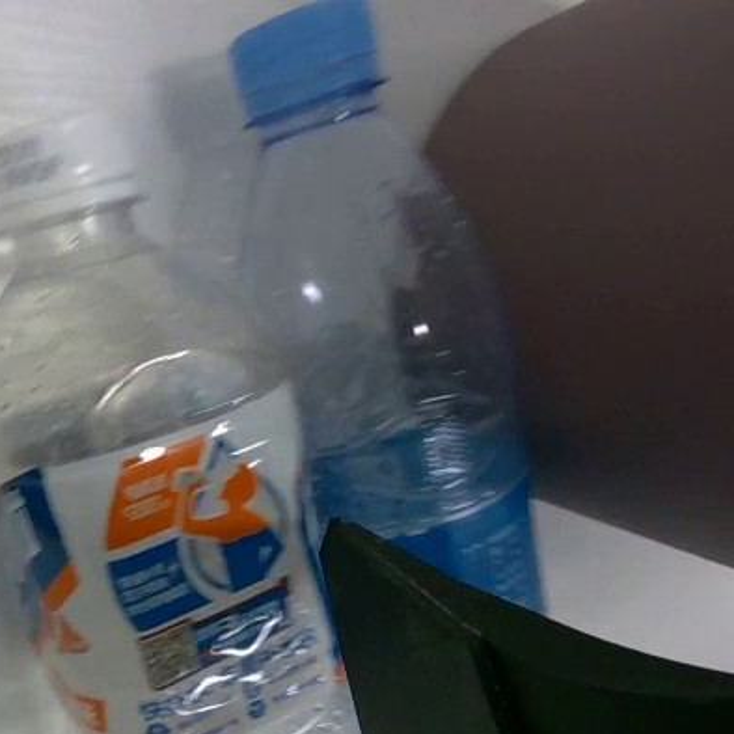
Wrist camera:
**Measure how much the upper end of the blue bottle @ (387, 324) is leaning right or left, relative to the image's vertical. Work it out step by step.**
Ends: upper (272, 17); lower (497, 622)
Result: 20 degrees left.

